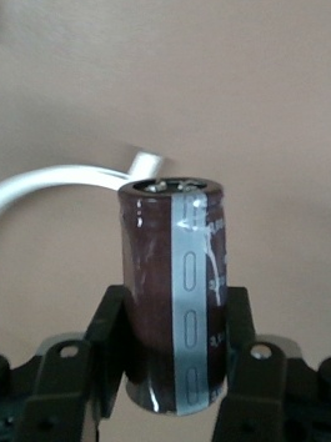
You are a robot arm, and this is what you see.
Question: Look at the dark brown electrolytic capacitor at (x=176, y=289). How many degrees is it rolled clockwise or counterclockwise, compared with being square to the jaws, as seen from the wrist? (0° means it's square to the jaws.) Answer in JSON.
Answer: {"direction": "none", "degrees": 0}

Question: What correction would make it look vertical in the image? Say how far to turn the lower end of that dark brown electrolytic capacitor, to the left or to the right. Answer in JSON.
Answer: {"turn": "left", "degrees": 2}

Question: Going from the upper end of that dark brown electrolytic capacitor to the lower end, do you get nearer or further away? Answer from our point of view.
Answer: further away

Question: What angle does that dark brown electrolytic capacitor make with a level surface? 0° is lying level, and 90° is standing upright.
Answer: 1°

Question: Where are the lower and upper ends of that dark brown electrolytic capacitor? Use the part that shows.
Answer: (x=180, y=414) and (x=172, y=178)

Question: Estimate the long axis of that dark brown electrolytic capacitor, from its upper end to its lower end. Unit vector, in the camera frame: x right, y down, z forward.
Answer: (0.04, 0.97, 0.26)

